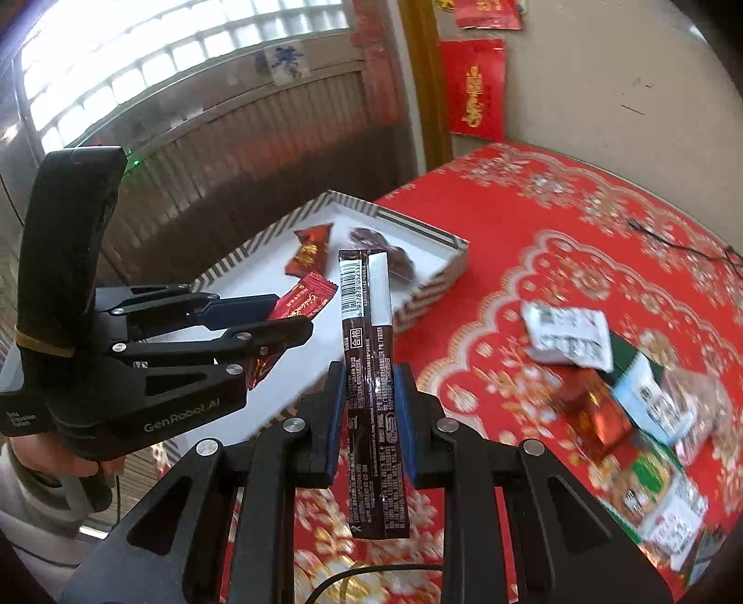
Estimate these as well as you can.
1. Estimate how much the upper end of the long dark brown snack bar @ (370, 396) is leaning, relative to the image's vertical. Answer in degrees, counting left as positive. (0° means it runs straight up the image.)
3
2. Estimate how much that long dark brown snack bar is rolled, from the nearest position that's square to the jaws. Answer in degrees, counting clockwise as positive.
-4
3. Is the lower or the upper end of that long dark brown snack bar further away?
upper
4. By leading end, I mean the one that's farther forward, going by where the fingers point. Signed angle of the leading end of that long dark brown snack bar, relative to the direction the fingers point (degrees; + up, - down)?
46
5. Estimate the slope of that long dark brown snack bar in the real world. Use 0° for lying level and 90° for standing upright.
13 degrees
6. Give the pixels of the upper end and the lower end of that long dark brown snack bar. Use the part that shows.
(363, 249) and (378, 539)
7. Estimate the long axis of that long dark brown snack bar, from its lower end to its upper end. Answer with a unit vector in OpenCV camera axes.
[-0.06, -0.87, 0.49]
